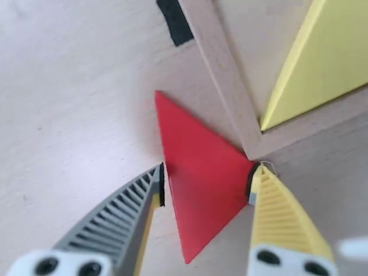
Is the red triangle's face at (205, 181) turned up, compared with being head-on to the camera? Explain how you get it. Normal (right, down, forward): (0.09, 0.36, -0.93)
Result: no
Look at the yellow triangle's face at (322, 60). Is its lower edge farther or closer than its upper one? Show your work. Normal (right, down, forward): (0.01, 0.42, -0.91)
Result: farther
